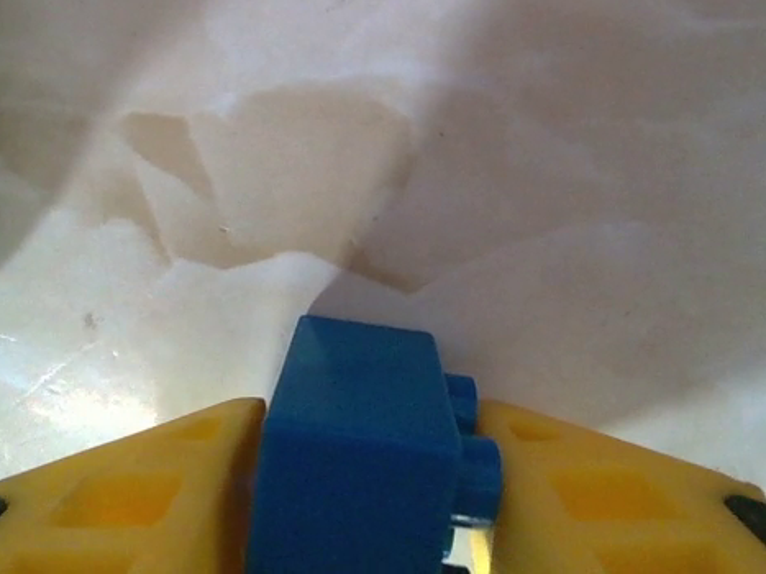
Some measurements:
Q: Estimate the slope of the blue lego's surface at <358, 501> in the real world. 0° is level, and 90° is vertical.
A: 1°
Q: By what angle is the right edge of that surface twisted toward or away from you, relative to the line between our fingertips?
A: 2° toward me
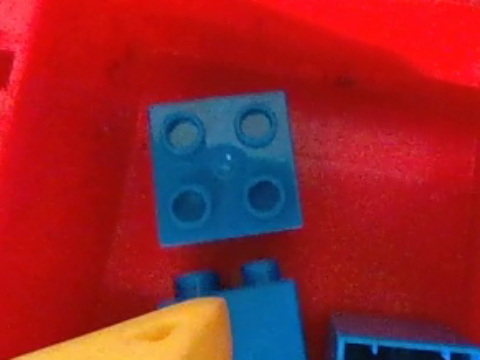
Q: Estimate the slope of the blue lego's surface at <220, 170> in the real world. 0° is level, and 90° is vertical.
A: 2°
